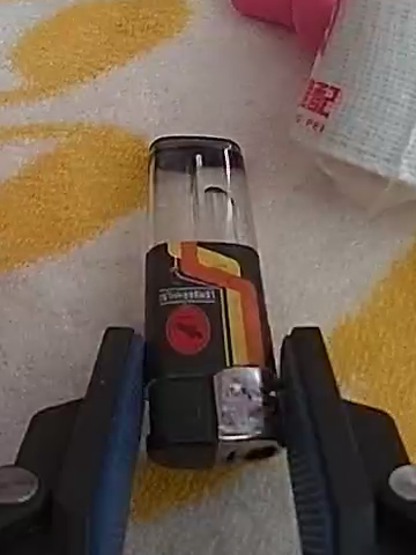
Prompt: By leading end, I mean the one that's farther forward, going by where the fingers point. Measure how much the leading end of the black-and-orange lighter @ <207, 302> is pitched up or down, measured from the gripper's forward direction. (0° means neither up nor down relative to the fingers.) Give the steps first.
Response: Ends: upper <204, 135>; lower <209, 468>
Axis, lower to upper (right, down, forward): [-0.01, -0.76, 0.65]
Fingers: [0.00, -0.40, 0.92]
Result: up by 26 degrees

